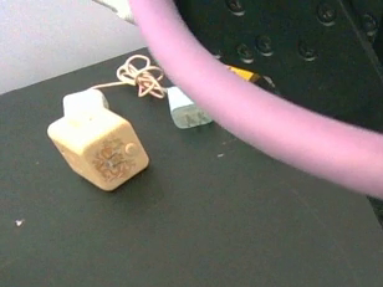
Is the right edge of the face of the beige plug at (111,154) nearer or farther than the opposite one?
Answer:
Farther
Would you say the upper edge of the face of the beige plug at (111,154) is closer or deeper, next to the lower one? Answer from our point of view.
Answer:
Closer
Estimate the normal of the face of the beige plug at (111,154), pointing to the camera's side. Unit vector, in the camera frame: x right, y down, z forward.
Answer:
x=0.57, y=0.32, z=-0.76
